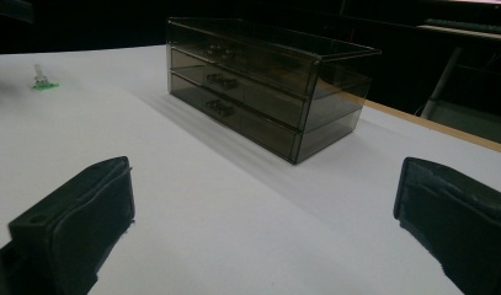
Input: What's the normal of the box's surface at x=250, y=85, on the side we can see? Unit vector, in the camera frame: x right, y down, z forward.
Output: [-0.69, 0.29, -0.66]
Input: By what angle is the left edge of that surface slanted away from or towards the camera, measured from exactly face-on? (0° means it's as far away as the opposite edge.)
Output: Away by 44°.
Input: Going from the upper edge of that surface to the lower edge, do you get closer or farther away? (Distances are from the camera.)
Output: Farther away.
